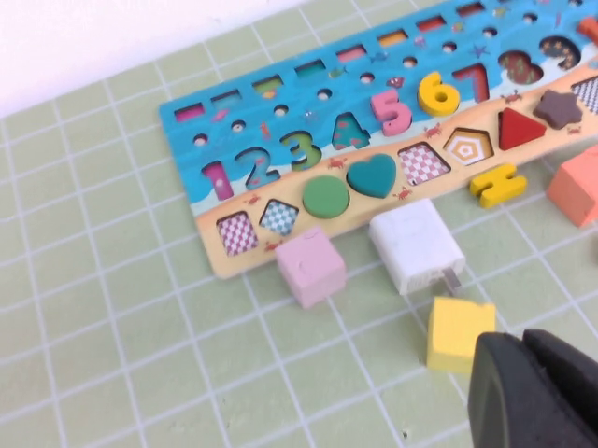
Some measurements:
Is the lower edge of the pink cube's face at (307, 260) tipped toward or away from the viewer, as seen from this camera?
toward the viewer
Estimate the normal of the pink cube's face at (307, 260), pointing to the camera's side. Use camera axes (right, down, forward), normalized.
(-0.11, -0.51, -0.85)
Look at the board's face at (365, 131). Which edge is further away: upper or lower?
the upper edge
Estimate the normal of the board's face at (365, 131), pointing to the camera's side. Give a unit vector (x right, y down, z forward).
(-0.12, -0.53, -0.84)
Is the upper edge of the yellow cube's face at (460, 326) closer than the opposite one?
no
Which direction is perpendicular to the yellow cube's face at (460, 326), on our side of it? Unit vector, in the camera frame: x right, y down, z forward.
(-0.10, -0.49, -0.86)
